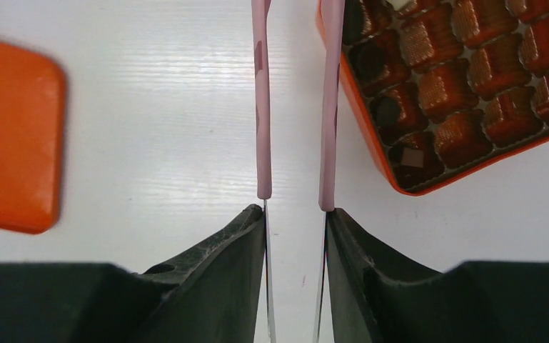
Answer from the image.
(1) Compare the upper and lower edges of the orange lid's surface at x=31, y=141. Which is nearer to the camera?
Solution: the upper edge
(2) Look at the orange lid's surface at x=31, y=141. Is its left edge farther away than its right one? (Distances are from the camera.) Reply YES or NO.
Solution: YES
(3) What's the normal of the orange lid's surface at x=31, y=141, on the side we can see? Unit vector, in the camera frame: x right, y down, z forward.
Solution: x=-0.08, y=0.29, z=-0.95
